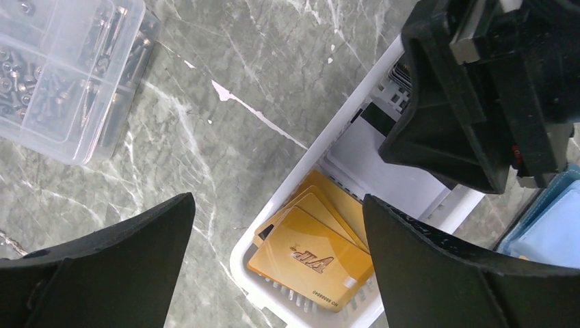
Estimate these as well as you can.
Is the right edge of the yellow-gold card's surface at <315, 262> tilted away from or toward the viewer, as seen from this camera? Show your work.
Normal (right, down, forward): x=0.14, y=0.25, z=-0.96
Result: Away.
